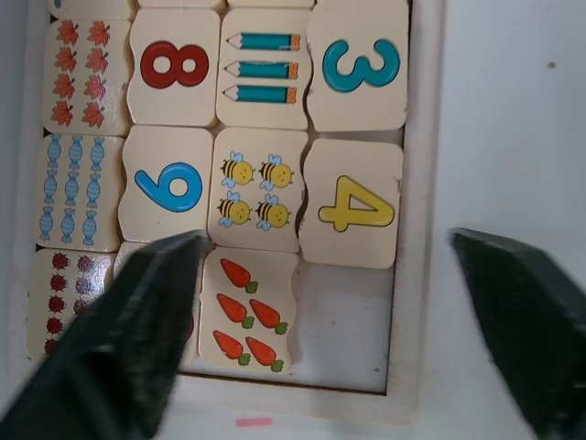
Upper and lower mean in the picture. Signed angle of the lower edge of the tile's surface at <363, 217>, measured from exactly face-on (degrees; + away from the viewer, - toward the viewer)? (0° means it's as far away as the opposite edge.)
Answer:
4
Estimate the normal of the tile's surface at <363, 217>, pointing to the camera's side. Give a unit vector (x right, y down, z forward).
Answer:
[-0.11, 0.07, -0.99]
